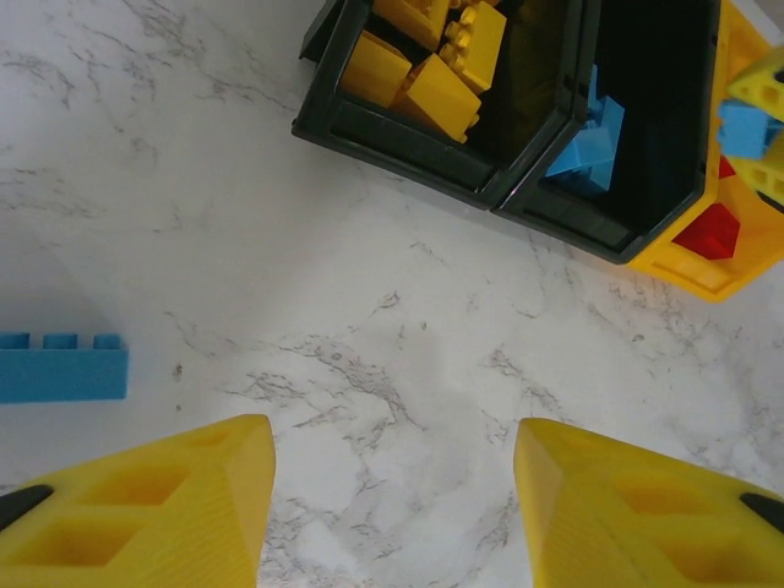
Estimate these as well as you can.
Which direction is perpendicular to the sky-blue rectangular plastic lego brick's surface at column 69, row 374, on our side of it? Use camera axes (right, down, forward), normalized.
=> [0.48, -0.04, -0.88]
